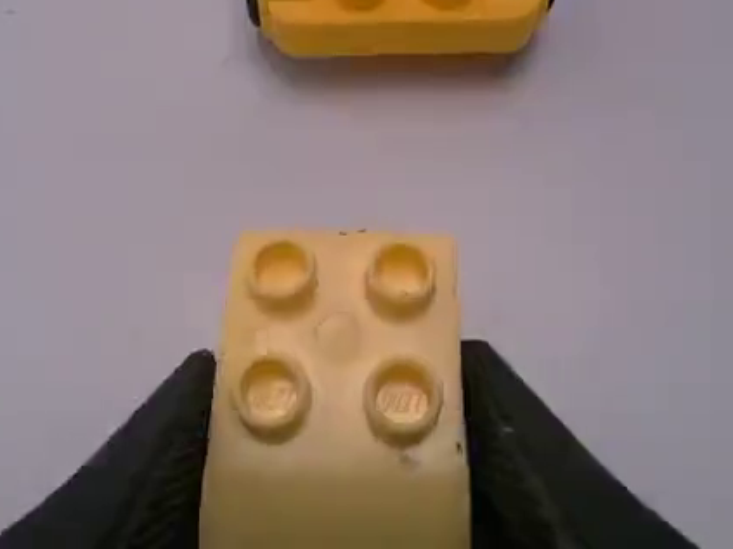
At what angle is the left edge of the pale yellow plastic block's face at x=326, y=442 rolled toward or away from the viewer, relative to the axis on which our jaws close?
1 deg away from the viewer.
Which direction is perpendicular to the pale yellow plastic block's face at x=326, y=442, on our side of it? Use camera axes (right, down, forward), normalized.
(0.02, -0.35, -0.94)
